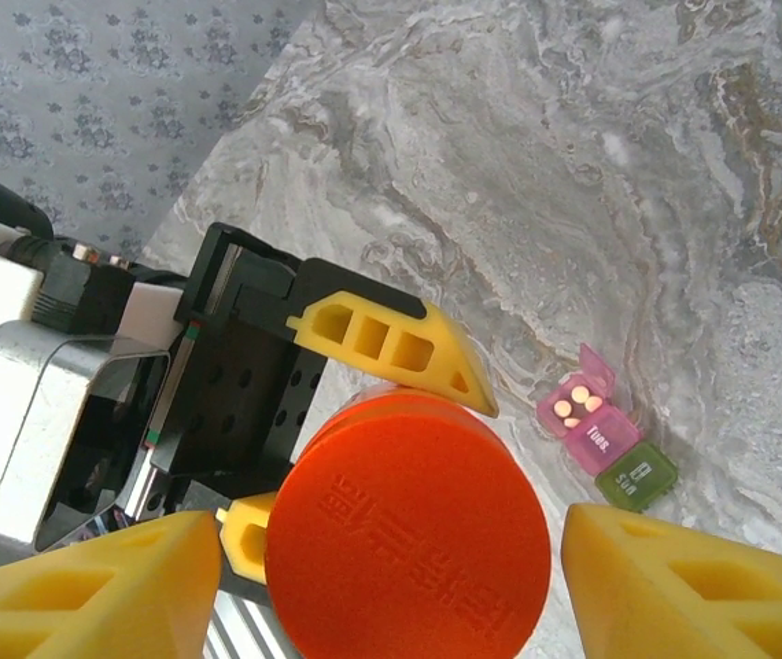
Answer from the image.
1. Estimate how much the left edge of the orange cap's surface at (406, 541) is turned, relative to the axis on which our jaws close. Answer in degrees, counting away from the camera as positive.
2
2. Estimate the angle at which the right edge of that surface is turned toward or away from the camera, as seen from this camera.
0°
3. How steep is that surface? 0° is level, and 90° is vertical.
31°
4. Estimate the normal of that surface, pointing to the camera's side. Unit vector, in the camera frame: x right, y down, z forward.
[-0.03, -0.07, -1.00]
